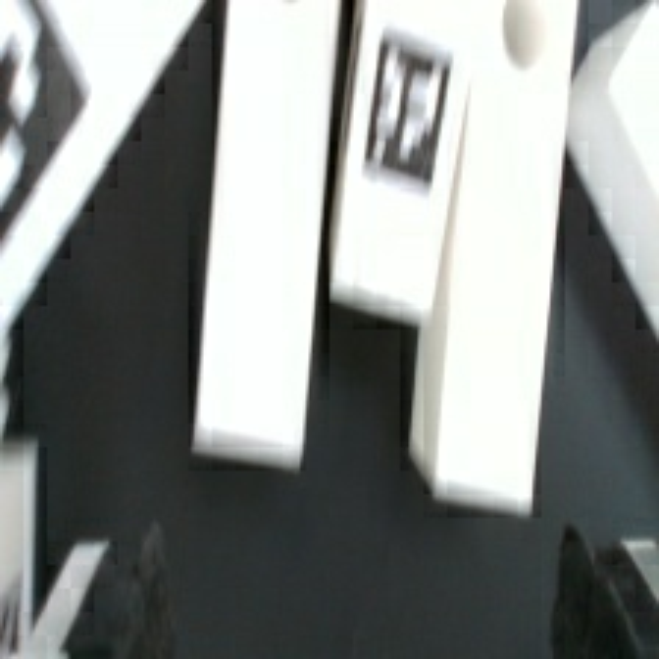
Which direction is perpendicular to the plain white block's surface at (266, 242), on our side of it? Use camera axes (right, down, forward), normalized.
x=0.09, y=0.08, z=-0.99
